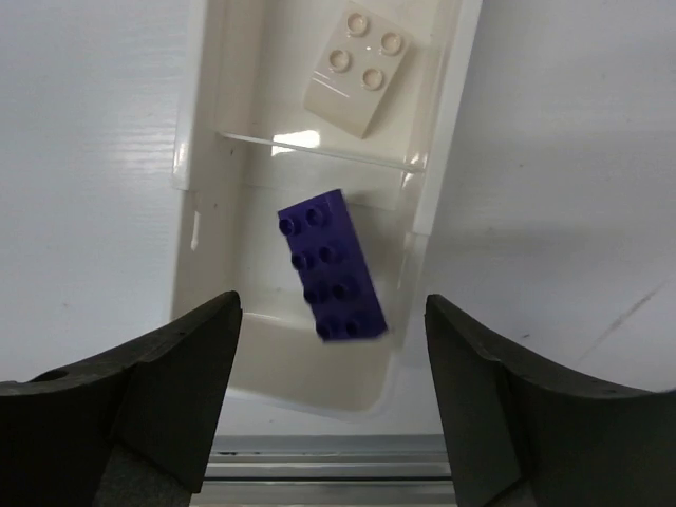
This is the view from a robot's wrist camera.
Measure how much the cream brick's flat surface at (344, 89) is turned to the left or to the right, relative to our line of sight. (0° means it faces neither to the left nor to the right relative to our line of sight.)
to the left by 6 degrees
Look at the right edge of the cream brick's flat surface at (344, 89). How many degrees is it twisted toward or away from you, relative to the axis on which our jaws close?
toward me by 5 degrees
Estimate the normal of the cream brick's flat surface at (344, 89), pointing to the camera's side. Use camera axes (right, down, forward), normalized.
(-0.12, 0.30, -0.95)
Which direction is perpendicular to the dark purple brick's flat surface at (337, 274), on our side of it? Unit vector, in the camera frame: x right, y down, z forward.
(-0.32, 0.17, -0.93)
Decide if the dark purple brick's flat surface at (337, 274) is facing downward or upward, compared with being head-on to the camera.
downward
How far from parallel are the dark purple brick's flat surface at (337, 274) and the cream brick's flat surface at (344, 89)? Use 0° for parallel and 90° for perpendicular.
14 degrees
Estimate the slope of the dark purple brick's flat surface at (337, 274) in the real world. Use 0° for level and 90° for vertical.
14 degrees
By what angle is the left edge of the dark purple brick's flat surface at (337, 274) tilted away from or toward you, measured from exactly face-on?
away from me by 19 degrees
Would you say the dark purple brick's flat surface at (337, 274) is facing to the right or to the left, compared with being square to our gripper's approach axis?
to the left
